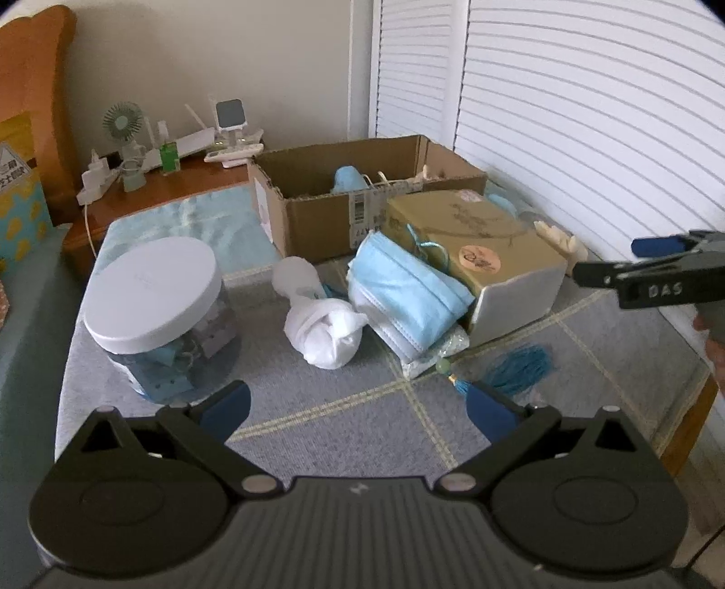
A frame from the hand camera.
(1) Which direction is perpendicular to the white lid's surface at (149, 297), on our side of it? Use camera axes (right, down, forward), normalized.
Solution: [0.03, -0.73, -0.68]
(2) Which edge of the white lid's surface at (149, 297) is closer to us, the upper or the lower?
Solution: The lower edge
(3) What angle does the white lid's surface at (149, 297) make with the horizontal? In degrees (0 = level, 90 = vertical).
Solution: 1°
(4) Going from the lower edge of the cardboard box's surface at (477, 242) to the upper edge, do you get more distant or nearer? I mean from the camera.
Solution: More distant
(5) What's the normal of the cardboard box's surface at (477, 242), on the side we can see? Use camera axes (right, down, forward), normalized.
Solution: [0.03, -0.74, -0.67]
